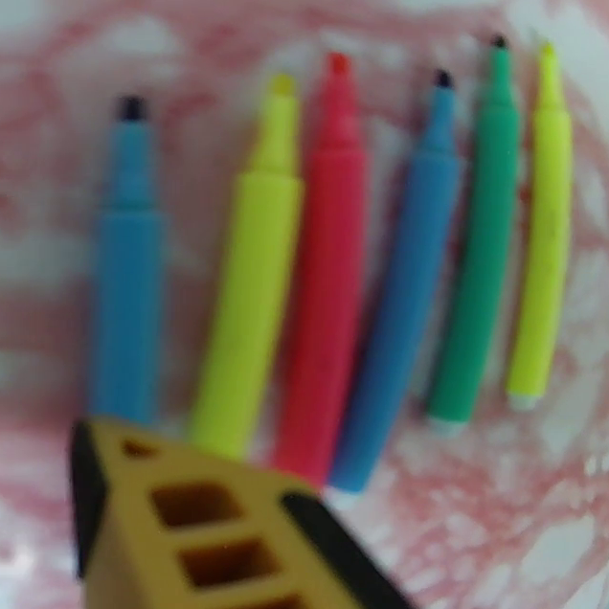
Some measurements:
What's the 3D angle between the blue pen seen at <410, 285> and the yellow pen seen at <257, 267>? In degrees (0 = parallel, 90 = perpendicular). 5°
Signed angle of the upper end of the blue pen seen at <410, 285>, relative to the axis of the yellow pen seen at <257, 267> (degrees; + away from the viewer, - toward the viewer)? 3
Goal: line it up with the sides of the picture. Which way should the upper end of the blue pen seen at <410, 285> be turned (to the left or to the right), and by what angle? turn it 14° left
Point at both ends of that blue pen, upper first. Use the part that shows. <443, 71> and <341, 489>
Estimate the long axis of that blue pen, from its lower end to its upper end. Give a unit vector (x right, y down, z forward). [0.26, -0.97, 0.02]
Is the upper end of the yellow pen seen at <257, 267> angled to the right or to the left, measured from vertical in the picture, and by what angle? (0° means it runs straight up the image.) 11° right
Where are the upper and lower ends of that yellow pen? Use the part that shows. <283, 74> and <212, 454>
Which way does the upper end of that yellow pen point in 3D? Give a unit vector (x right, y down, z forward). [0.17, -0.98, -0.02]
